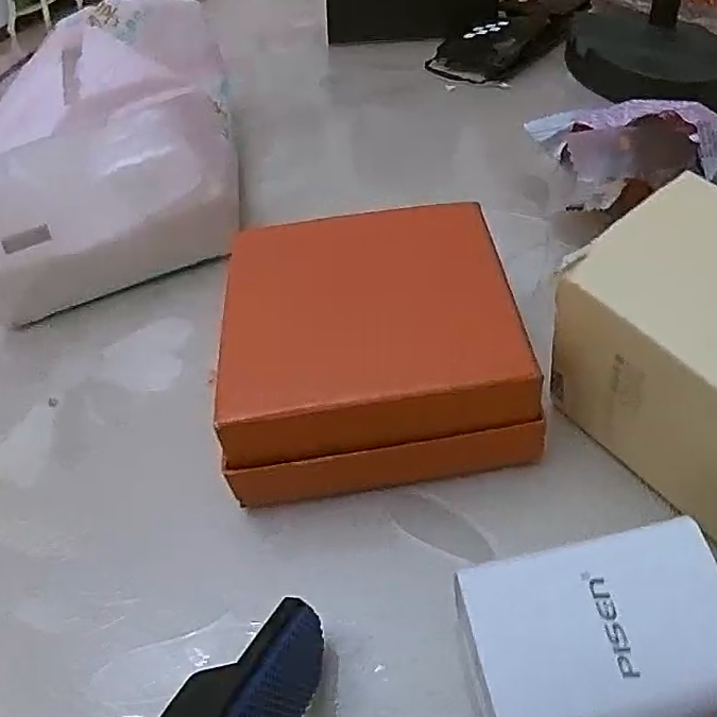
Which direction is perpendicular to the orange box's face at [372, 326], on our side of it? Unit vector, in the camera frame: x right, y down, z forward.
x=-0.12, y=-0.68, z=-0.73
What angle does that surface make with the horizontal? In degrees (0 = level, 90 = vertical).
1 degree
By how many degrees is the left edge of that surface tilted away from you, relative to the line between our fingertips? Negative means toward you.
-6
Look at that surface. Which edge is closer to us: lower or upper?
The lower edge
